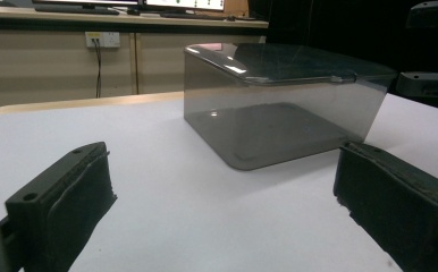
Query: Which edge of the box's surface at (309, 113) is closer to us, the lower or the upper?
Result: upper
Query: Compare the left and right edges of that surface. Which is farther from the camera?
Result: right
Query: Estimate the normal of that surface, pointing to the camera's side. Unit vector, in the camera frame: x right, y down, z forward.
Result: [0.47, 0.47, -0.74]
